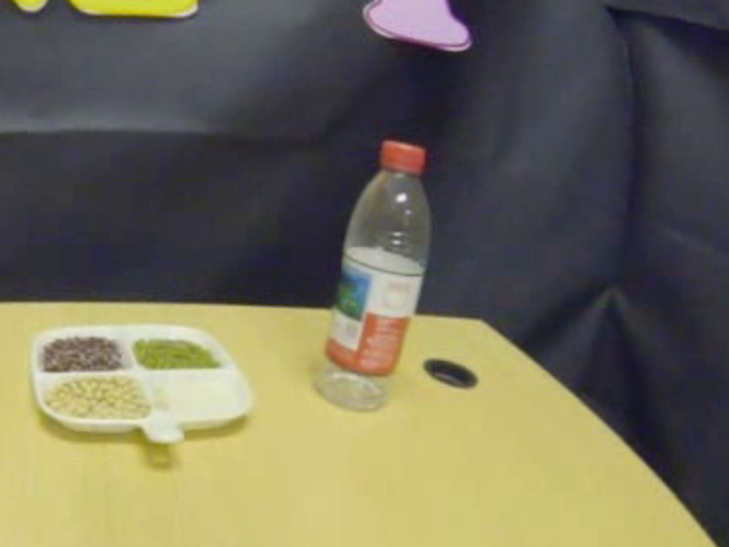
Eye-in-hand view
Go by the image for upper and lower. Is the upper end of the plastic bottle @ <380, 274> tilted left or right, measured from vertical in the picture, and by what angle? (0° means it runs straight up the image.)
Right by 13°.
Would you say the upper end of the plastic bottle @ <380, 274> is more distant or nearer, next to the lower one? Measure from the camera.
Nearer.
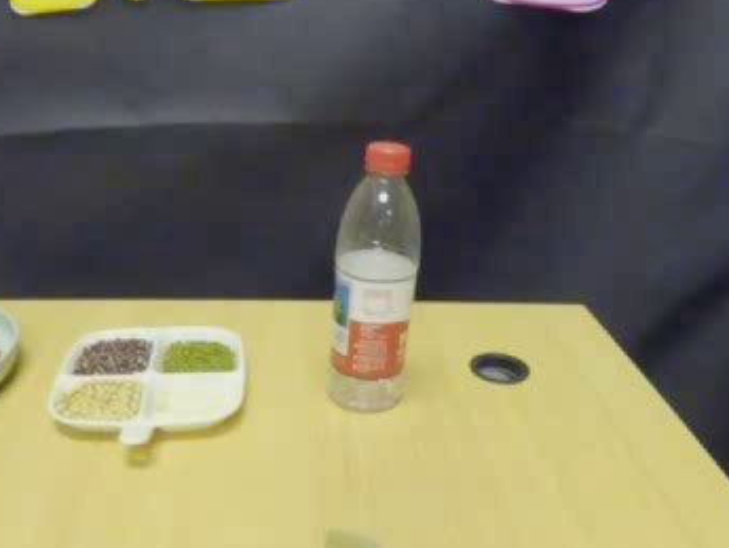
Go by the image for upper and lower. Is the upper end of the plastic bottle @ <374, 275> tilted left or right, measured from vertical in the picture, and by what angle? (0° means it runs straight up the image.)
Right by 6°.
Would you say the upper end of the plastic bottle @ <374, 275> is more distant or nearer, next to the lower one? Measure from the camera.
Nearer.
